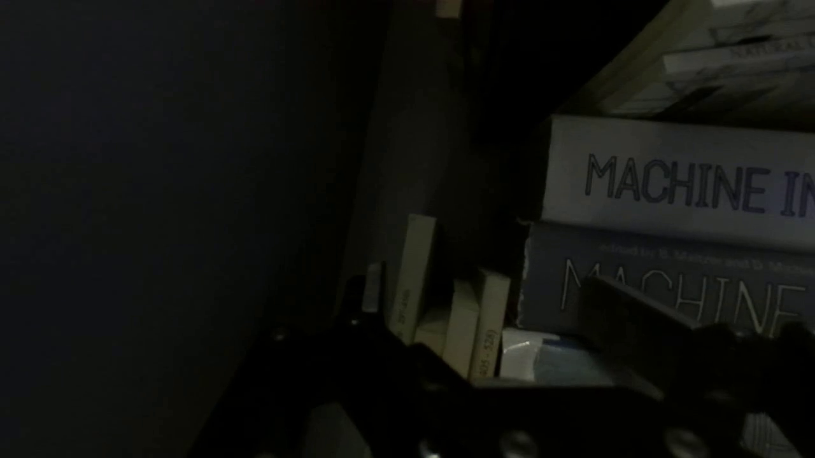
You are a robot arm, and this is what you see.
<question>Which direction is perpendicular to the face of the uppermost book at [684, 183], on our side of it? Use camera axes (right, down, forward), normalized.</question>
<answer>x=-0.09, y=-0.07, z=-0.99</answer>
